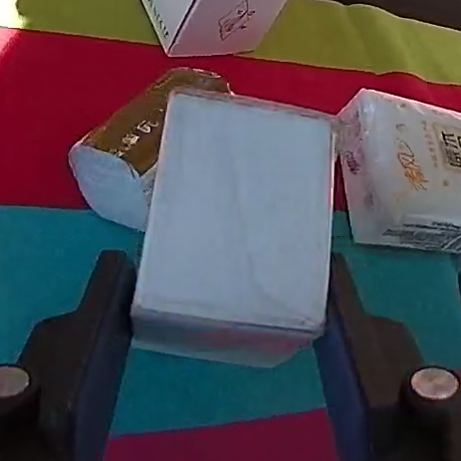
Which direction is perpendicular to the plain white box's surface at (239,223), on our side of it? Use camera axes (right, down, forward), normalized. (0.20, -0.33, -0.92)
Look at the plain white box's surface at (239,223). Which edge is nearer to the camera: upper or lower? Lower.
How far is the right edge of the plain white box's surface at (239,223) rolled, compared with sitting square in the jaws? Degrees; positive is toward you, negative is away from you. -10
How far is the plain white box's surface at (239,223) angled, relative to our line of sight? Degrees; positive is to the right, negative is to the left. 13
